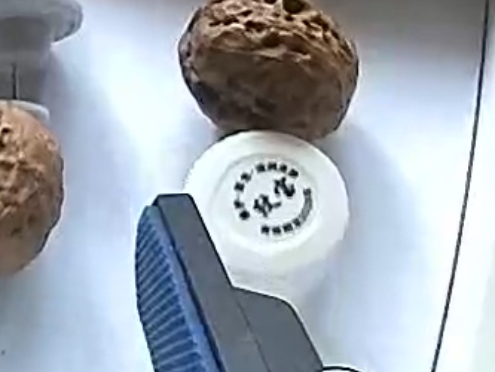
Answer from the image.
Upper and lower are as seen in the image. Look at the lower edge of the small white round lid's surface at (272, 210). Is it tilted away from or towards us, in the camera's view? towards us
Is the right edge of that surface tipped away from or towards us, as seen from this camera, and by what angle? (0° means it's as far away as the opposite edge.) 8 degrees away from us
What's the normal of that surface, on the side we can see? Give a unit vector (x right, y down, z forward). (0.11, -0.47, -0.88)
